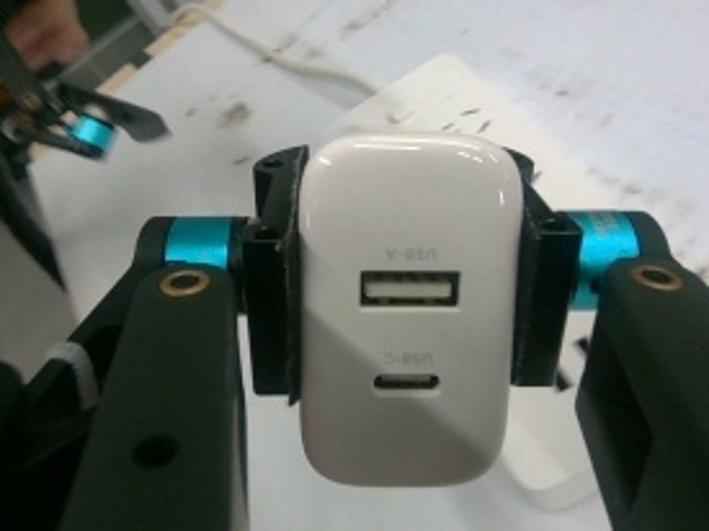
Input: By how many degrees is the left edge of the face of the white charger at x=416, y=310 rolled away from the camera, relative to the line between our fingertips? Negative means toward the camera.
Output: 2
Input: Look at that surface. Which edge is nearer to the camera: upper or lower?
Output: Upper
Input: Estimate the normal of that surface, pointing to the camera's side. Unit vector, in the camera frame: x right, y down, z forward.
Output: [-0.01, 0.25, -0.97]
